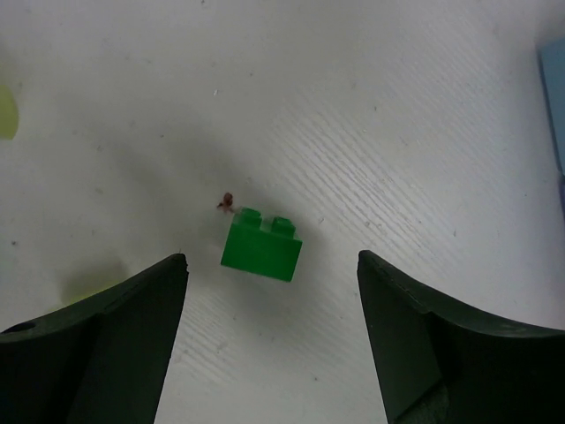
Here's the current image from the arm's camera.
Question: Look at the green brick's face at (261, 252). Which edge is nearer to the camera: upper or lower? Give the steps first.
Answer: Normal (right, down, forward): [0.10, 0.11, -0.99]
Result: upper

